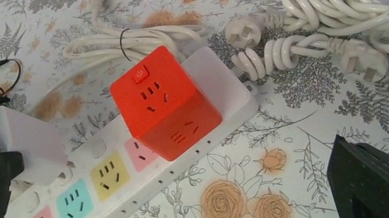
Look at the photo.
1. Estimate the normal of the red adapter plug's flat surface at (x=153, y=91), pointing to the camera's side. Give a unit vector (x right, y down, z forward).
x=-0.39, y=-0.39, z=-0.83
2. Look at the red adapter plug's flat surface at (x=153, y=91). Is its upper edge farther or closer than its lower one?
farther
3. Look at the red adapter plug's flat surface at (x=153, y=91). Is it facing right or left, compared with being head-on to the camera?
left
